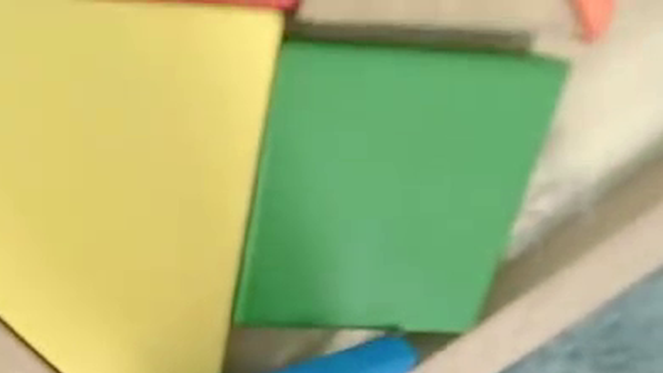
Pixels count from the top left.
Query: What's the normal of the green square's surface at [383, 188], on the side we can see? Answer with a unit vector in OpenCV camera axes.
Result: [0.27, 0.32, -0.91]
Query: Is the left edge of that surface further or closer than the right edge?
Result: Closer.
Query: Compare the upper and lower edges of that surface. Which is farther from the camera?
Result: Lower.
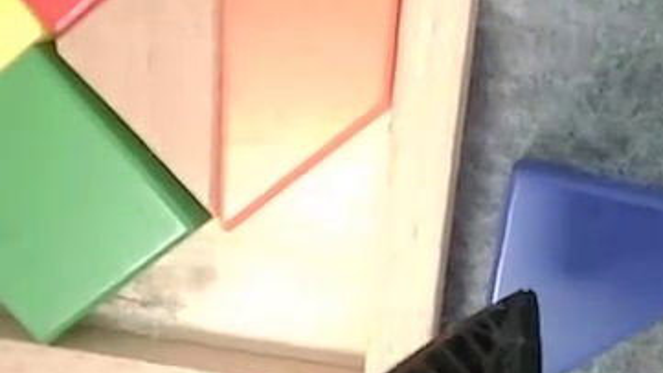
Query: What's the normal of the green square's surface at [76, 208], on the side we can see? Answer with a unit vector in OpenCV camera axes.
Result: [-0.33, 0.26, -0.91]
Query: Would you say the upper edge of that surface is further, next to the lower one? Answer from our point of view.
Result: No.
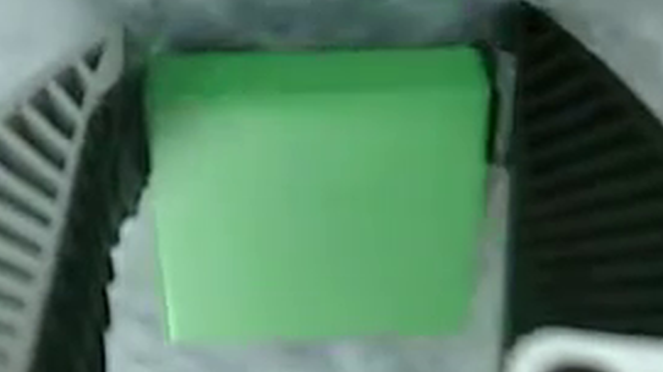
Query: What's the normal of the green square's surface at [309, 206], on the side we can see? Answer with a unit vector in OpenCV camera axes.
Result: [0.07, 0.67, -0.74]
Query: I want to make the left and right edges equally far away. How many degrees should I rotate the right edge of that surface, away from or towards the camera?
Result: Turn it 5 deg towards the camera.
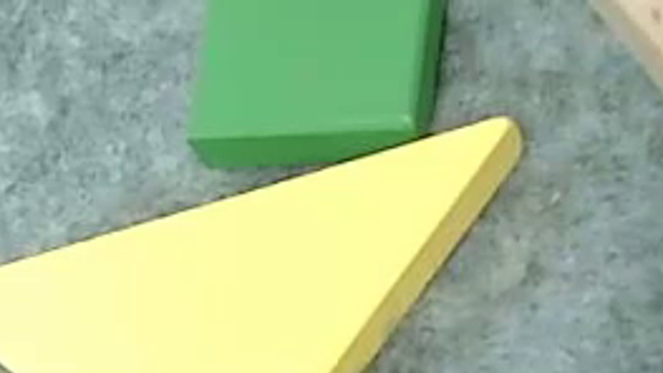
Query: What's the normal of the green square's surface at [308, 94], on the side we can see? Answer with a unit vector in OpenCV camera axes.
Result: [-0.34, -0.49, -0.80]
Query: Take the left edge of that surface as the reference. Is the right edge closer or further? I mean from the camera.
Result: Closer.
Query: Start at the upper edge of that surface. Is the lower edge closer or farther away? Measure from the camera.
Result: Closer.
